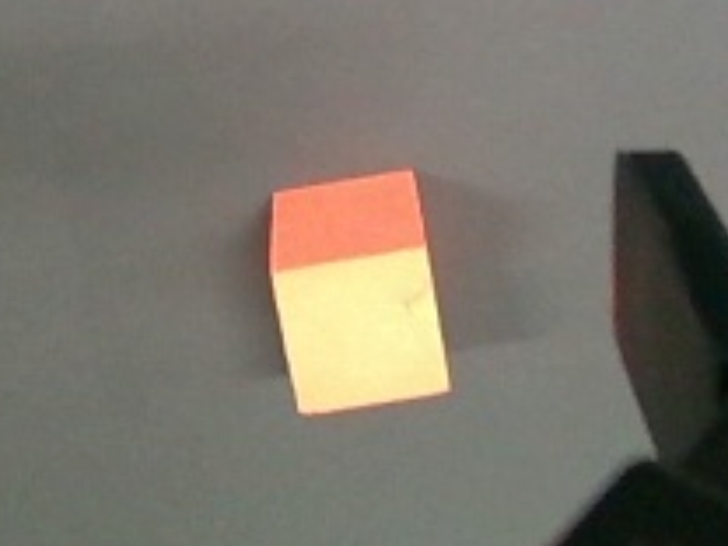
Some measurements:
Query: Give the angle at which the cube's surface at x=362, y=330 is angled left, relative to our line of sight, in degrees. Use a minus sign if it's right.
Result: -3
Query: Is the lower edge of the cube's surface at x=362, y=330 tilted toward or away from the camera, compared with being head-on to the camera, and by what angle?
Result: away by 35 degrees
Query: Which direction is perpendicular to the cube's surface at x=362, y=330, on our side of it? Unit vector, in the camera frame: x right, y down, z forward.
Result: [0.05, 0.55, -0.84]
